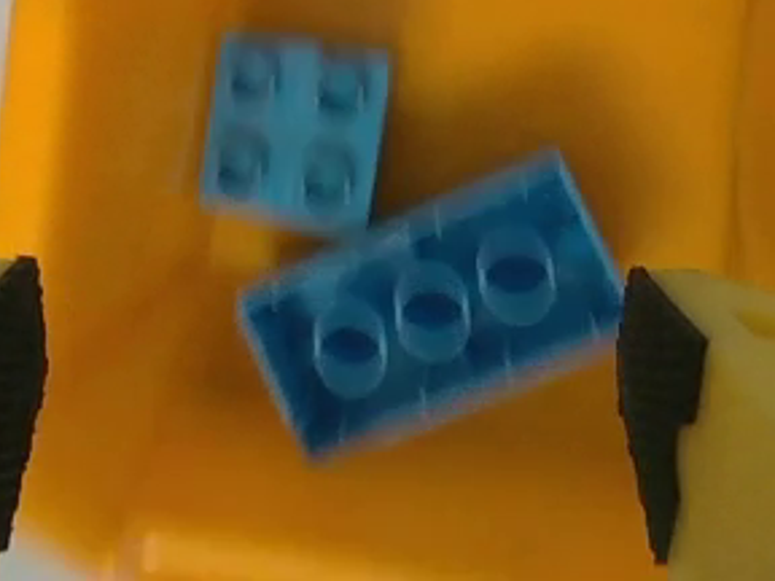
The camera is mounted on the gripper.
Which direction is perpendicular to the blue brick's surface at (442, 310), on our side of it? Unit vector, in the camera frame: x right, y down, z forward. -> [-0.12, 0.24, -0.96]
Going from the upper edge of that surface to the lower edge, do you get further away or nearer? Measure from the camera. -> further away
